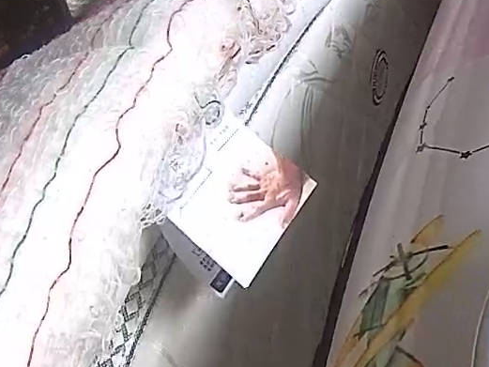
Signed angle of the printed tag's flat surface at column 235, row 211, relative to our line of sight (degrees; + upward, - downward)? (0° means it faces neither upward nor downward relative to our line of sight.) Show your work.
Normal (right, down, forward): (0.44, -0.50, -0.75)
Result: 31

